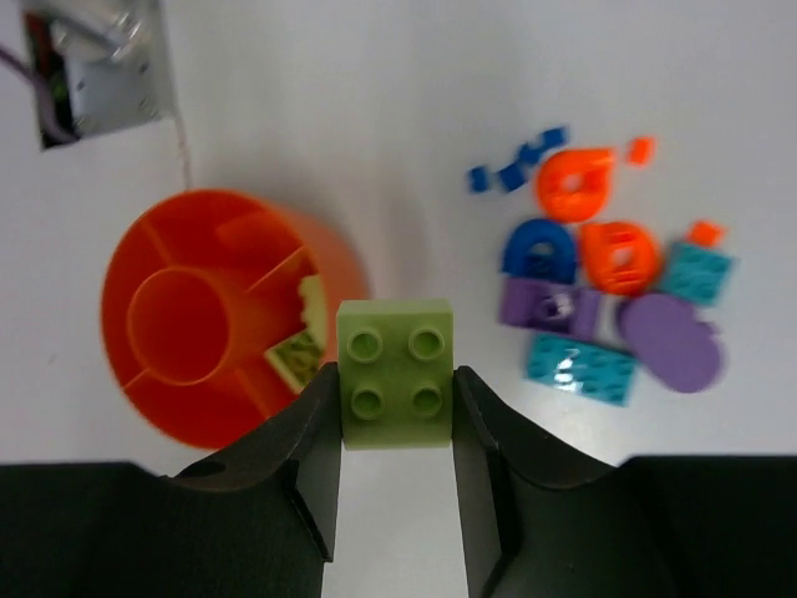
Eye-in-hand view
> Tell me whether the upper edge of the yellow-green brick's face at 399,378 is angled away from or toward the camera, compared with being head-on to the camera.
toward
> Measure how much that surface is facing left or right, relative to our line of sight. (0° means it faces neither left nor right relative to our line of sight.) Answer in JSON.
{"direction": "right", "degrees": 2}
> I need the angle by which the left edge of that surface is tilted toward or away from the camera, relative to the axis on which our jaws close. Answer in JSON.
{"direction": "toward", "degrees": 2}
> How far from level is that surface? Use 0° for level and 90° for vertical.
17°
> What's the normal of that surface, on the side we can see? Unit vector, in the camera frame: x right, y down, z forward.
(0.02, 0.18, -0.98)
